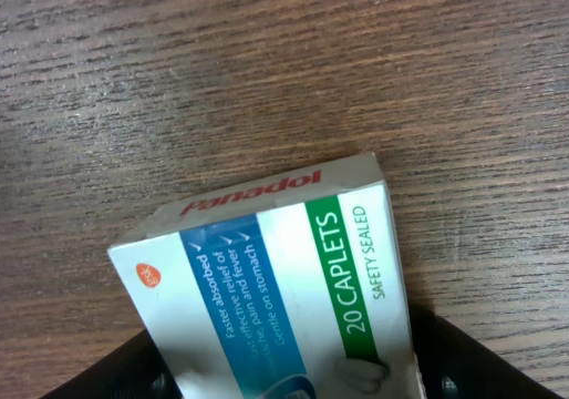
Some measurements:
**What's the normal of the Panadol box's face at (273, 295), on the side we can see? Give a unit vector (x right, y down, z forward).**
(-0.13, 0.31, -0.94)

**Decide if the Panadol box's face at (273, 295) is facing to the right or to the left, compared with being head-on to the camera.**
left

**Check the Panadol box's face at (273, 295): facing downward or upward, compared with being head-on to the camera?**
down

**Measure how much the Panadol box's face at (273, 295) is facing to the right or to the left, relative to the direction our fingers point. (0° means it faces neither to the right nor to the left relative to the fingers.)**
left by 3 degrees

